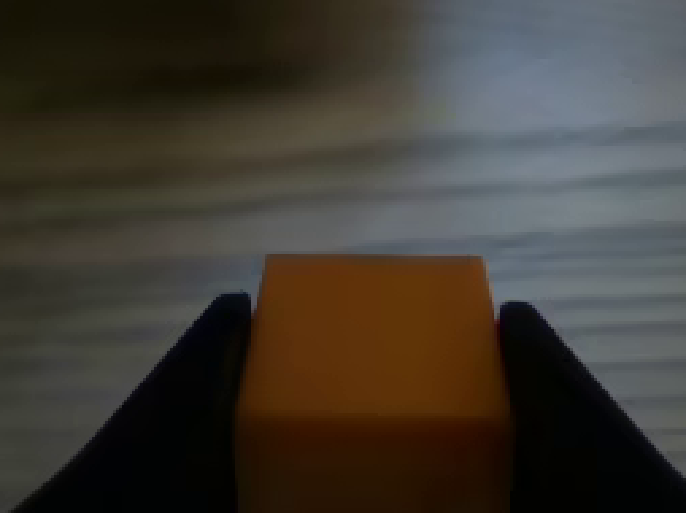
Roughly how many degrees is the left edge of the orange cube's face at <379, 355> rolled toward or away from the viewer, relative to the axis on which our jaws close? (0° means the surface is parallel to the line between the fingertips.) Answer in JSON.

{"direction": "toward", "degrees": 2}

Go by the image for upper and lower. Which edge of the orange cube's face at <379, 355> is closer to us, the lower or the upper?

Lower.

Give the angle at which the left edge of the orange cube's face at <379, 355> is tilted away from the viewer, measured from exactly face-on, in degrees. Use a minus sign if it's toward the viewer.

-6

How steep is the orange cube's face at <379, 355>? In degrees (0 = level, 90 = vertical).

83°.

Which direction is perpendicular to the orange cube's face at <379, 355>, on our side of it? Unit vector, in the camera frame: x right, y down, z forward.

[0.05, -0.82, -0.57]

